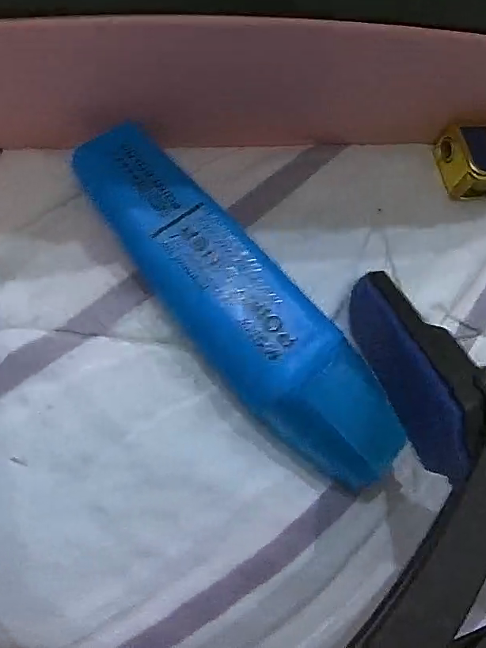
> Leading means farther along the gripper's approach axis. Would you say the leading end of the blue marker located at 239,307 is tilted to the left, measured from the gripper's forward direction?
yes
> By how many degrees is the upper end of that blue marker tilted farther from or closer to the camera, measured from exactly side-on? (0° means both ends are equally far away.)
4° farther
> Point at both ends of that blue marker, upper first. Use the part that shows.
91,136 and 389,469
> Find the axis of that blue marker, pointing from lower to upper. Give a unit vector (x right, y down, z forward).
x=-0.66, y=-0.75, z=0.03
